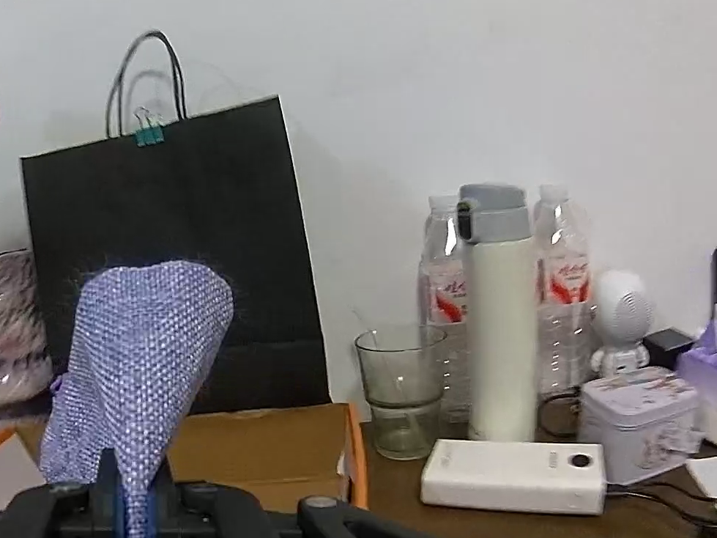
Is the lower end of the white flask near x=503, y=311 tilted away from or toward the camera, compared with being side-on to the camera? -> Away
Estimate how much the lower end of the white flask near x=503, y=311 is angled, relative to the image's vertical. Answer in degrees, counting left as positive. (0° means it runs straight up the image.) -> -3
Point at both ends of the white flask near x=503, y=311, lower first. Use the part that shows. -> x=503, y=441 and x=489, y=182
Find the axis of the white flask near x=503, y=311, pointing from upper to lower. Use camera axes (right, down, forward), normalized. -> x=0.14, y=0.98, z=0.17
